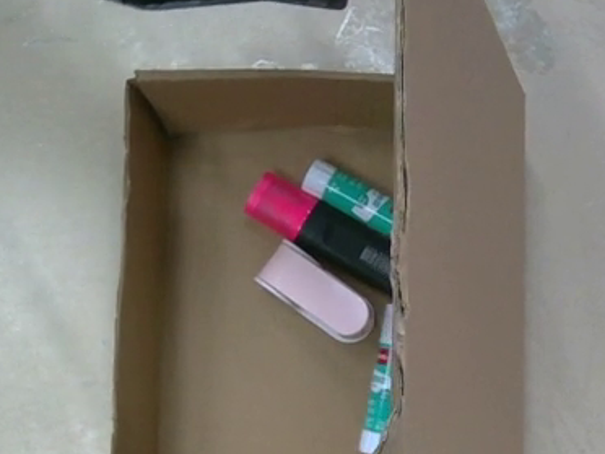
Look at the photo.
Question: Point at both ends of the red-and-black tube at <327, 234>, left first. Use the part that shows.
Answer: <254, 188> and <398, 277>

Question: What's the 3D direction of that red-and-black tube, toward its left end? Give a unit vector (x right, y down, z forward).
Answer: (-0.83, -0.51, 0.21)

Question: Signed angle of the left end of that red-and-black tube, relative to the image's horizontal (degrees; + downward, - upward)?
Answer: -32

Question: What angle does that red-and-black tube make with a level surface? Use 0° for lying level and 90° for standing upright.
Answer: 4°

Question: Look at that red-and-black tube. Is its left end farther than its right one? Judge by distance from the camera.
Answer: yes

